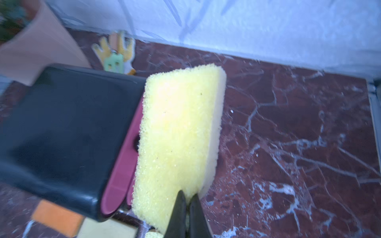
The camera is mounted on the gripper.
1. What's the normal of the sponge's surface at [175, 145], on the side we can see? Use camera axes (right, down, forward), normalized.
x=-0.51, y=-0.14, z=-0.85
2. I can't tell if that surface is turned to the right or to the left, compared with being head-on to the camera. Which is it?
left
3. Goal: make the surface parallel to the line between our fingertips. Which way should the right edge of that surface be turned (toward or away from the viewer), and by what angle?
turn it 32 deg away from the viewer
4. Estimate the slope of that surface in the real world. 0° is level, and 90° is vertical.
30 deg
